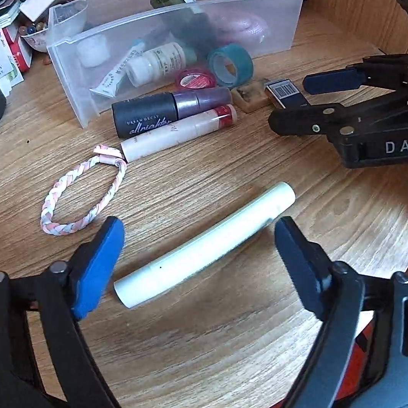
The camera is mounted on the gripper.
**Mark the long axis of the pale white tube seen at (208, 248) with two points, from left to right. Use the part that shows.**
(119, 297) and (292, 189)

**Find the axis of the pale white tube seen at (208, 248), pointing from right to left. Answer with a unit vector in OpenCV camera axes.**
[-0.83, 0.49, -0.28]

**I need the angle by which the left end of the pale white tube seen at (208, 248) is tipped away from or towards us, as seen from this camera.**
14° towards

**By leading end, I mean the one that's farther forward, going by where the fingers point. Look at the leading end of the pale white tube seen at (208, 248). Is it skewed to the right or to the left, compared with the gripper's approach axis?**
right

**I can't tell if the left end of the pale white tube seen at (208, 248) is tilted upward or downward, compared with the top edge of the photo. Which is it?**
down

